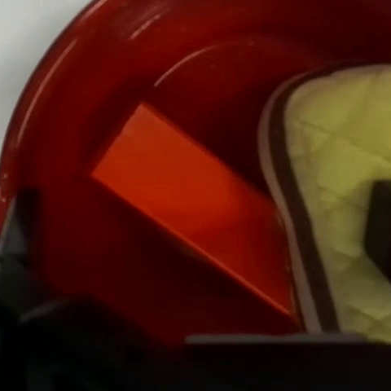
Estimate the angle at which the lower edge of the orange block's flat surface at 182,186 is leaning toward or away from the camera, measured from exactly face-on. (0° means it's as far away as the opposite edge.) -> 11 degrees away.
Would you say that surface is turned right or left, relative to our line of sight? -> Right.
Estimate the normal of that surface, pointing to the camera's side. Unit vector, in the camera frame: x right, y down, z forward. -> [0.18, 0.20, -0.96]
